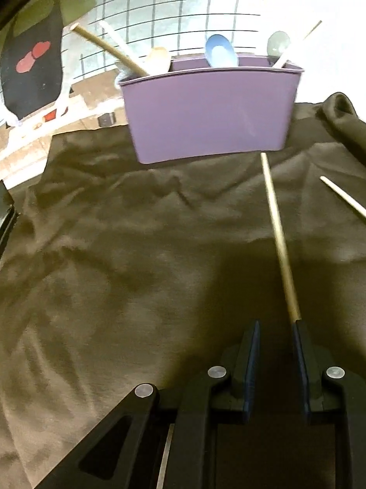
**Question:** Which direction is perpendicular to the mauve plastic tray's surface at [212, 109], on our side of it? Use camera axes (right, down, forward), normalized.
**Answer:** [0.02, 0.79, -0.61]

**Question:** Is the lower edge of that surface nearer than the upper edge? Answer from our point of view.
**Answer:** no

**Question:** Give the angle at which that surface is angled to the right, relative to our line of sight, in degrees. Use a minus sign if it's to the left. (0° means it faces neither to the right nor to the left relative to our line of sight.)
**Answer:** 2

